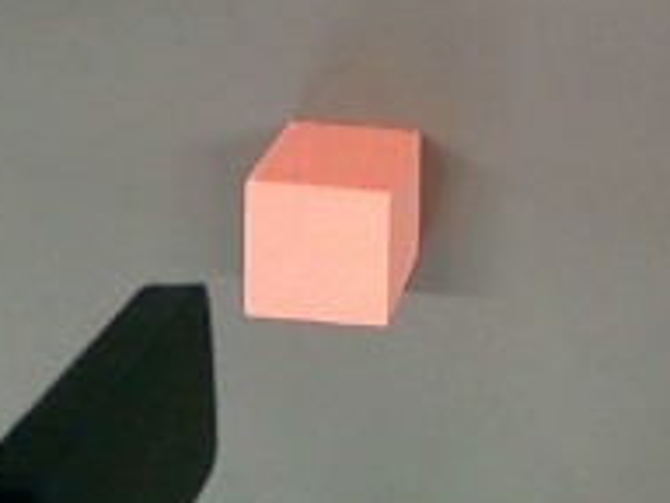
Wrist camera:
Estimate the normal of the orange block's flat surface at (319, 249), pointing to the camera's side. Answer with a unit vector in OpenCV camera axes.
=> (-0.24, 0.48, -0.84)
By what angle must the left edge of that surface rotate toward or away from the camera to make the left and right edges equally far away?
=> Turn it toward the camera by 16 degrees.
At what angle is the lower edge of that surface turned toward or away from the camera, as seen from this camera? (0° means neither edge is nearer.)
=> Away by 30 degrees.
